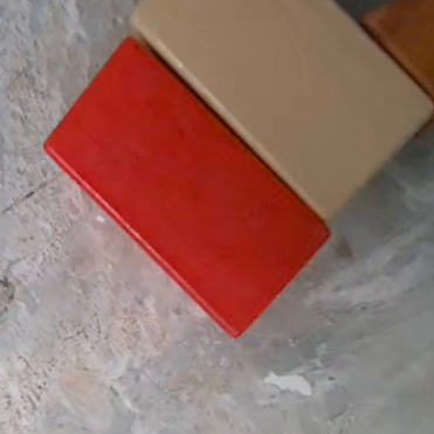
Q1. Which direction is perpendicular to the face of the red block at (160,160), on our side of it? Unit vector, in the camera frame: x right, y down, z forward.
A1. x=0.03, y=-0.14, z=-0.99

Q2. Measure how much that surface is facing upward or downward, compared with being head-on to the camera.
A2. 12° up.

